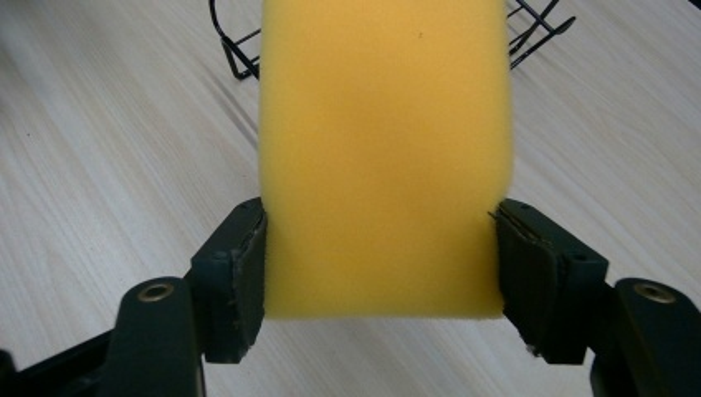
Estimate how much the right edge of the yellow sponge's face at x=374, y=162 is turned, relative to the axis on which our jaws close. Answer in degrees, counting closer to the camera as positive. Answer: 1
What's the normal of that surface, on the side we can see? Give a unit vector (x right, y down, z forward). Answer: (-0.01, -0.05, -1.00)
